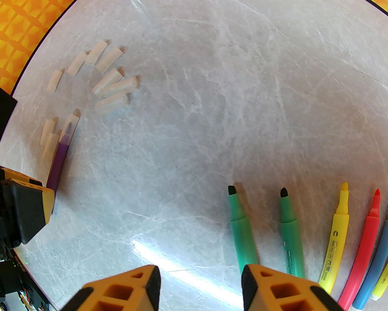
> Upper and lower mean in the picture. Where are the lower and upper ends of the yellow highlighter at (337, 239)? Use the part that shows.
(322, 293) and (345, 182)
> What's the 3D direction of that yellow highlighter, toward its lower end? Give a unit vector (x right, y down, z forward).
[-0.15, 0.97, -0.18]
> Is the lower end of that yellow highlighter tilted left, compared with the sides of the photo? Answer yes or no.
Yes.
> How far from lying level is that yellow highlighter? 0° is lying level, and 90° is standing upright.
2°.
